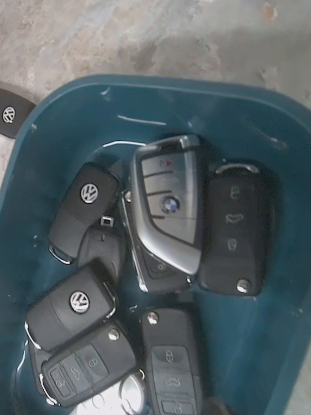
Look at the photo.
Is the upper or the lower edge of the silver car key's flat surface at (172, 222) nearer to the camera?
the lower edge
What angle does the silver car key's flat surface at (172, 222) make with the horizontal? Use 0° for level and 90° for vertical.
17°
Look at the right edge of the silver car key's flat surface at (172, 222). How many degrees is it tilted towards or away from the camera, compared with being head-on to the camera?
3° away from the camera
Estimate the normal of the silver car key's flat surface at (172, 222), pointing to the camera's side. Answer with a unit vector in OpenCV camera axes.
(0.01, -0.32, -0.95)
